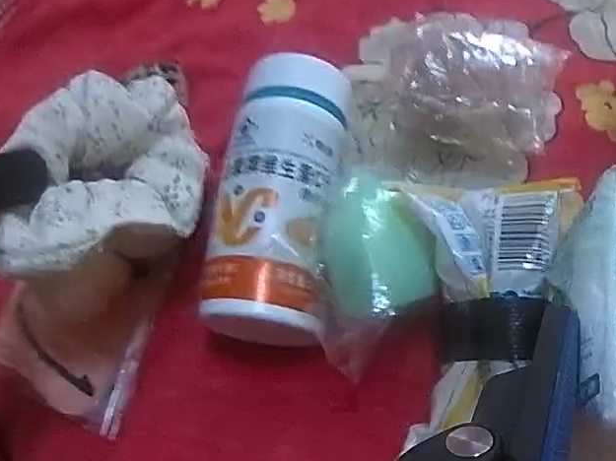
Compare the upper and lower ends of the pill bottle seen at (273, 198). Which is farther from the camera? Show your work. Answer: Ends: upper (309, 55); lower (250, 343)
Axis, lower to upper (right, down, forward): [0.17, -0.92, 0.36]
Result: upper
